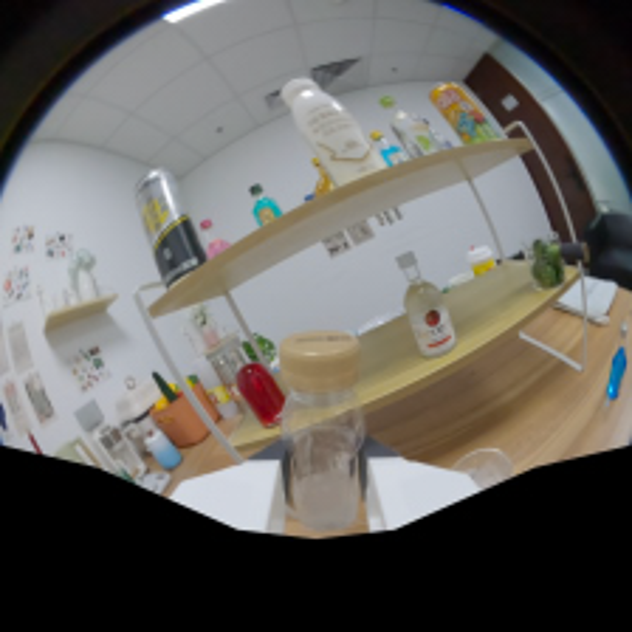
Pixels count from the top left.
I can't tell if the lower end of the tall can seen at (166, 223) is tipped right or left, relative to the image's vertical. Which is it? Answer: right
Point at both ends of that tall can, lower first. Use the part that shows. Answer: (189, 274) and (148, 173)
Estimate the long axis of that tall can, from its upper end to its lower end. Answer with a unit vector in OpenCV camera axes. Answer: (0.46, 0.87, 0.18)
